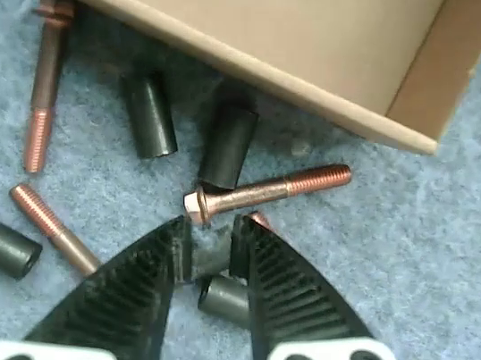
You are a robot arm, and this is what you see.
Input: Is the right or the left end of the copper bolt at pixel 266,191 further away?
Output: right
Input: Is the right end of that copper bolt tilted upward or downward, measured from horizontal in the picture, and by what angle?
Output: up by 14°
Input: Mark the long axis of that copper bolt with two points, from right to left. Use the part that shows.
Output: 350,170 and 185,211
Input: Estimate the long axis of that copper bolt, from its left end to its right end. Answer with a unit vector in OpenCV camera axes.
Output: (0.97, -0.24, 0.09)
